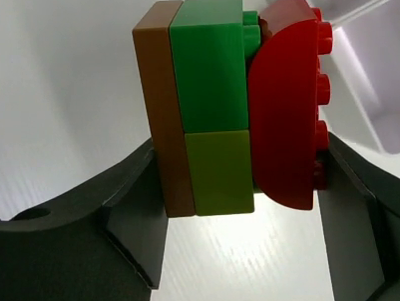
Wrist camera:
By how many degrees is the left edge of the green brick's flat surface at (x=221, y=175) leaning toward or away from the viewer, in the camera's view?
3 degrees away from the viewer
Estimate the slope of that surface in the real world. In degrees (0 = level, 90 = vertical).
28 degrees
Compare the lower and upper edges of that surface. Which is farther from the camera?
The lower edge
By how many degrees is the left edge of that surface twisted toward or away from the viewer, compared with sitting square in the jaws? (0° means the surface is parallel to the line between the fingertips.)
1 degree toward the viewer
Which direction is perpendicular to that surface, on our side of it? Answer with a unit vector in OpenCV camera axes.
x=-0.08, y=0.58, z=-0.81
